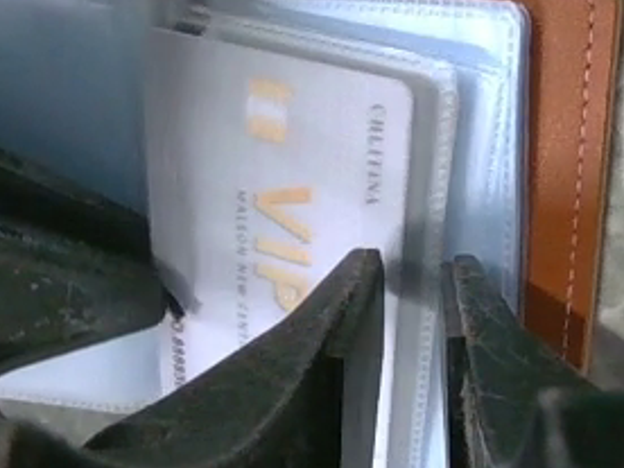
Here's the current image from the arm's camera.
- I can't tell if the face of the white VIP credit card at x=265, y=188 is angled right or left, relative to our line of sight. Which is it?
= Left.
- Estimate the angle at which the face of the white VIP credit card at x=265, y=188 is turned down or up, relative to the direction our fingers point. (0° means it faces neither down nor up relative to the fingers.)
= Up by 31 deg.
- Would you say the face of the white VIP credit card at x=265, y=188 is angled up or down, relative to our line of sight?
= Down.
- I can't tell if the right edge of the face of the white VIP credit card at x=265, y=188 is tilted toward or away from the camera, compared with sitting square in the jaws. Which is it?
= Toward.
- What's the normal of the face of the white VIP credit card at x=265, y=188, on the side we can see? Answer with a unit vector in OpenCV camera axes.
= [-0.58, 0.36, -0.73]
